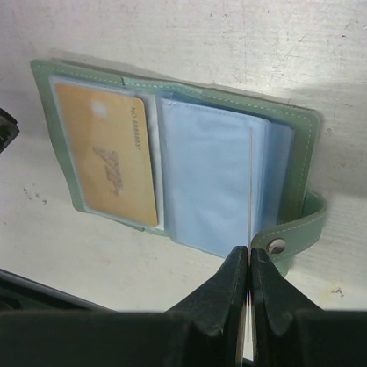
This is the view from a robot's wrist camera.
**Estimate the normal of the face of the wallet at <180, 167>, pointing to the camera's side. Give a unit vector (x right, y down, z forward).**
x=-0.50, y=0.47, z=-0.73

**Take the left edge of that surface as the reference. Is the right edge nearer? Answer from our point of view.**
Yes

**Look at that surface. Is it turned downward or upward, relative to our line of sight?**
Downward

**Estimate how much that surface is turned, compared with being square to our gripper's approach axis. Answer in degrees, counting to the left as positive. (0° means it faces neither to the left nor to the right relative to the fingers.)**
21

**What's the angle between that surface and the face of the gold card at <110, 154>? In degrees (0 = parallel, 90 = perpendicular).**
2 deg

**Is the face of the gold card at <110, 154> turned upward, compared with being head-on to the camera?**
No

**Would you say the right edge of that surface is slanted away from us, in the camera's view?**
No

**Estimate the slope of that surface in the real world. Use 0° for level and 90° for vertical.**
2 deg

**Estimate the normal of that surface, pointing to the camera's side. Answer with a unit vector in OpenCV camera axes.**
x=-0.47, y=0.50, z=-0.73

